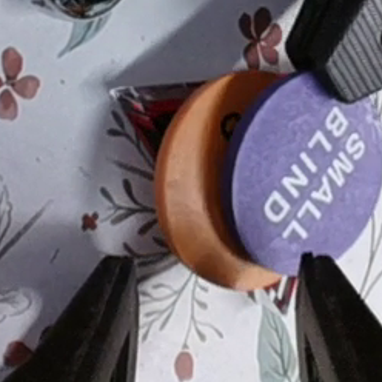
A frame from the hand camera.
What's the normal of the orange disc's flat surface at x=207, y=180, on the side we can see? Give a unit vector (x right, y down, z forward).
x=0.55, y=0.13, z=-0.83
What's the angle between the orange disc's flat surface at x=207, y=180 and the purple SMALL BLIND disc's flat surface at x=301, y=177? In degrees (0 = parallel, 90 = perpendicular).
7 deg.
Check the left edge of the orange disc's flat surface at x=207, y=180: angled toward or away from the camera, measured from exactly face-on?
Toward.
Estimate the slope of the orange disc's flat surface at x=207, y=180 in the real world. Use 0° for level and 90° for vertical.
5 deg.
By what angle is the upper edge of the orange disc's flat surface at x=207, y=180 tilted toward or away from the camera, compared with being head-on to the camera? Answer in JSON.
{"direction": "toward", "degrees": 8}
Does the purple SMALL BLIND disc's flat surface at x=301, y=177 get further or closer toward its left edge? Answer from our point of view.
Closer.
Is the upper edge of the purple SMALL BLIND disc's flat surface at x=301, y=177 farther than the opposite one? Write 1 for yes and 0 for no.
0
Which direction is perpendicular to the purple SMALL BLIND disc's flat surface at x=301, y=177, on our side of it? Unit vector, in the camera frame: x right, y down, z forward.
x=0.49, y=0.23, z=-0.84
